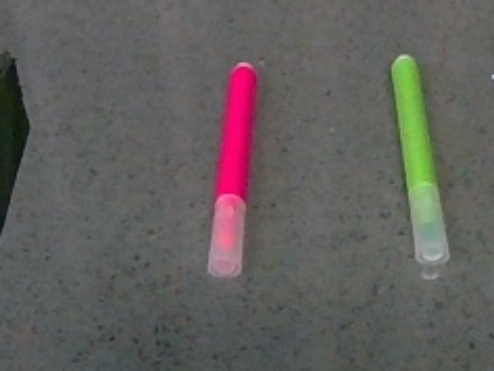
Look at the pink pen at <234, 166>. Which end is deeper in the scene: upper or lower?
Upper
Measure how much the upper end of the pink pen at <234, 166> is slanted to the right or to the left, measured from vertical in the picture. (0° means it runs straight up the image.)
Right by 6 degrees
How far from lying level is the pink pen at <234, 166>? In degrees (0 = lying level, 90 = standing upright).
2 degrees
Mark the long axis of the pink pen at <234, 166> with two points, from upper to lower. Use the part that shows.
<245, 63> and <222, 277>
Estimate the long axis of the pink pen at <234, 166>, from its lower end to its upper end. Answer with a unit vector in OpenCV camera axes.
x=0.06, y=-0.76, z=0.64
